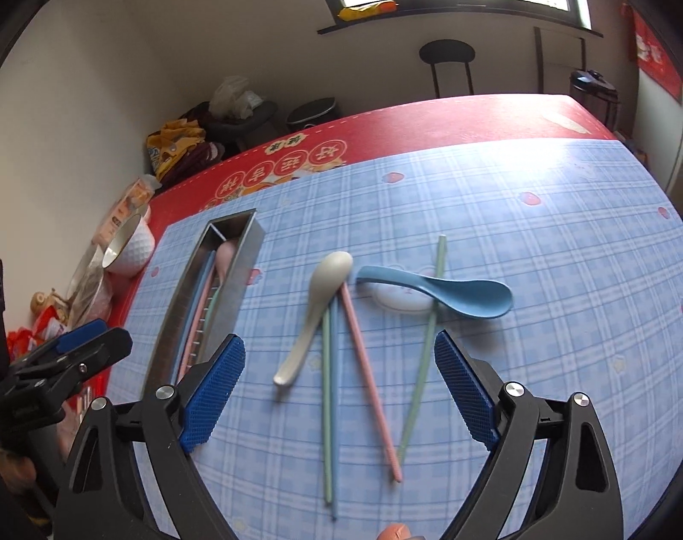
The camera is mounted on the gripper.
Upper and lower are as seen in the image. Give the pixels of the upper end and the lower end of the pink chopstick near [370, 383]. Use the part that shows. [342, 283] and [398, 482]
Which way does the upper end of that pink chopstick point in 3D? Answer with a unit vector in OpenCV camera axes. x=-0.22, y=-0.76, z=0.61
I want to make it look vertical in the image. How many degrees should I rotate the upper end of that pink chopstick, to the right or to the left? turn it 16° right
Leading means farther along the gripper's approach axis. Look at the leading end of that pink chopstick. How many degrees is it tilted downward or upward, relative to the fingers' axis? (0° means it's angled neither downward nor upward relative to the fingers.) 36° up
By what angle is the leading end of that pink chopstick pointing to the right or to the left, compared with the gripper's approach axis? 15° left
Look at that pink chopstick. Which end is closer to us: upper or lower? lower
